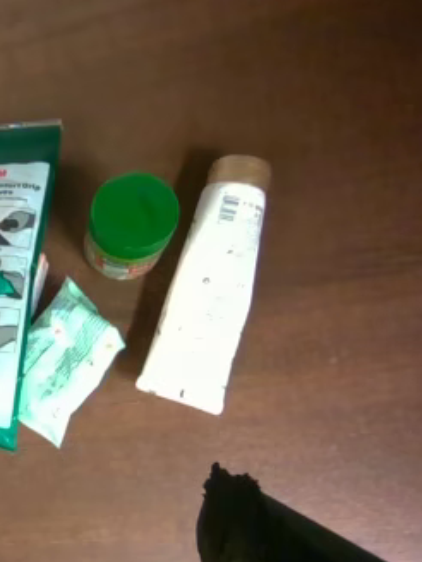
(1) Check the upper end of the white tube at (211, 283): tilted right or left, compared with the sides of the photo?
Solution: right
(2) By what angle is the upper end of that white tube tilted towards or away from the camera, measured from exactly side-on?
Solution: away by 14 deg
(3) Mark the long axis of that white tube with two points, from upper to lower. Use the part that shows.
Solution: (239, 155) and (185, 405)
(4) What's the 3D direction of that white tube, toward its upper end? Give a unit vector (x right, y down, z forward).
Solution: (0.18, -0.96, 0.24)
